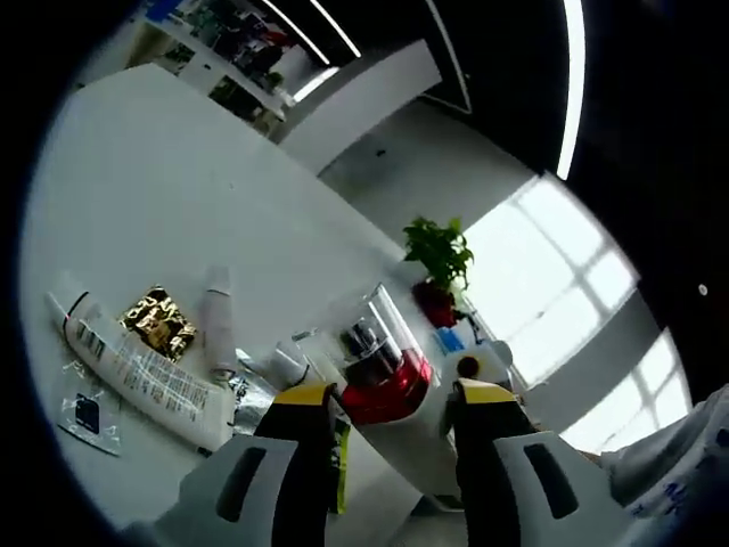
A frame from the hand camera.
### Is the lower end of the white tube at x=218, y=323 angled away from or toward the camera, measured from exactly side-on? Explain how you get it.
Ends: lower x=222, y=380; upper x=219, y=266
Axis, upper to lower (right, down, forward): x=0.36, y=0.69, z=-0.62
Result: toward the camera

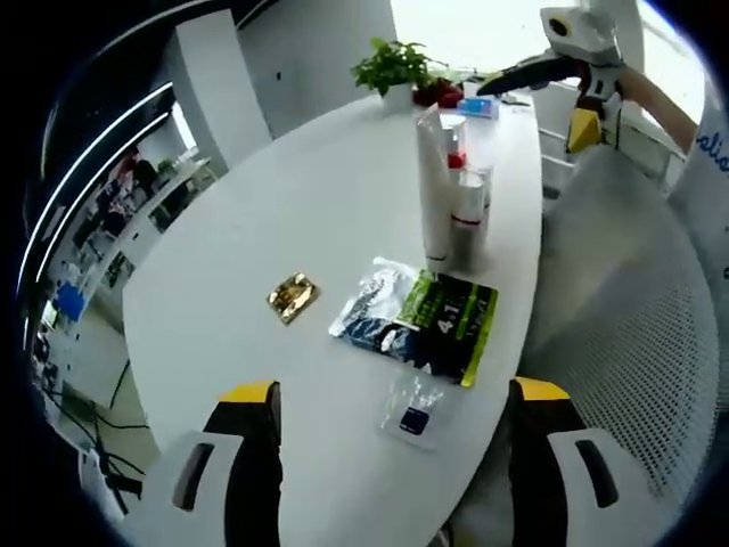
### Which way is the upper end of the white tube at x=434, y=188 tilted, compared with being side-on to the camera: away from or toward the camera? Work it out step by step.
Ends: upper x=427, y=105; lower x=437, y=272
Axis, lower to upper (right, down, forward): x=-0.23, y=-0.64, z=-0.73
Result: toward the camera

